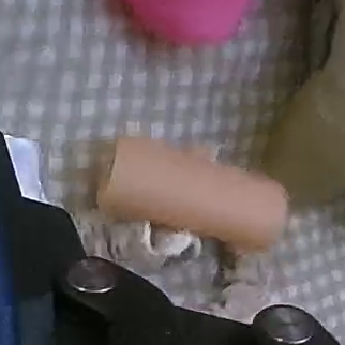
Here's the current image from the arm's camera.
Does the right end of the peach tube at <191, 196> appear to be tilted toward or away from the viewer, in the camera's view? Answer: away
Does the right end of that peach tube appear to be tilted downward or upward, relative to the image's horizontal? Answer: down
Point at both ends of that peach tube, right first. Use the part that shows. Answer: <286, 226> and <96, 163>
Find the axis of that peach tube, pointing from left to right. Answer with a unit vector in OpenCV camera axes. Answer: x=0.87, y=0.31, z=0.37
